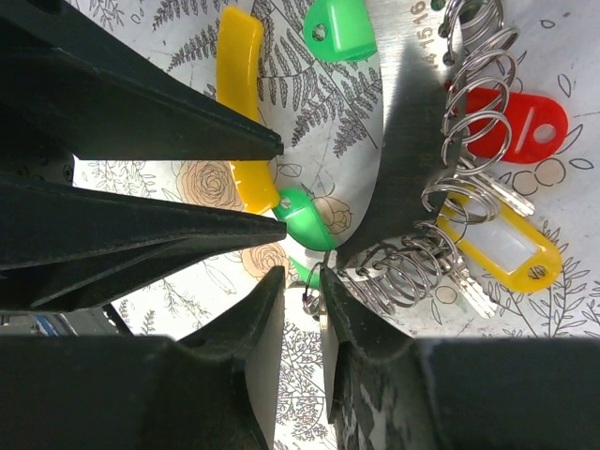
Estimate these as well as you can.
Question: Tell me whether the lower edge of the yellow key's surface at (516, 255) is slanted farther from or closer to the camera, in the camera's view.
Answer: farther

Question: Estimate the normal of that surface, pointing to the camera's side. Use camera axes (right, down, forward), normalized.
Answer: [-0.30, 0.19, -0.94]

